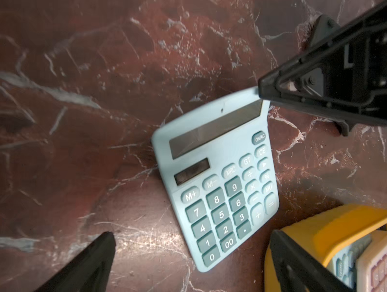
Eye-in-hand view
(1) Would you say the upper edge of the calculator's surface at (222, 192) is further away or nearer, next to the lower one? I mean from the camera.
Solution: nearer
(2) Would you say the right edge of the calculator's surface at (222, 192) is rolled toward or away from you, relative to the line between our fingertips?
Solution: away
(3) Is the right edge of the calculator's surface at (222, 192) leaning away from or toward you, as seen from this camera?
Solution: away
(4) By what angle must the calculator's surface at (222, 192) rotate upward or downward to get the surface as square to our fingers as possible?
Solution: turn it down by 18 deg
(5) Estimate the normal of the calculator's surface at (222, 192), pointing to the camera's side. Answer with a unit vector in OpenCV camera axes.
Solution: (0.44, 0.14, -0.89)
